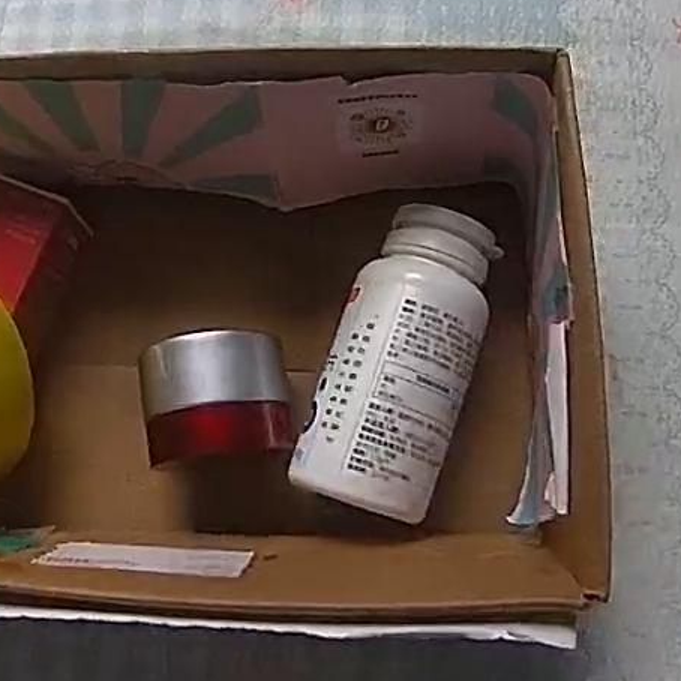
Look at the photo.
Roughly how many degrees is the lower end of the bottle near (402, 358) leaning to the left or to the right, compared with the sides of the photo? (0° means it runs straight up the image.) Left by 17 degrees.
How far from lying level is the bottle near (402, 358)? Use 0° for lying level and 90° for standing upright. 4 degrees.
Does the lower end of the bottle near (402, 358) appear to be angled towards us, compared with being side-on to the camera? Yes.
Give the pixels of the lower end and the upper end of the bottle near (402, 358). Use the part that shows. (355, 507) and (448, 209)
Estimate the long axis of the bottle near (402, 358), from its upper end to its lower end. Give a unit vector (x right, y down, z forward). [-0.31, 0.92, -0.24]
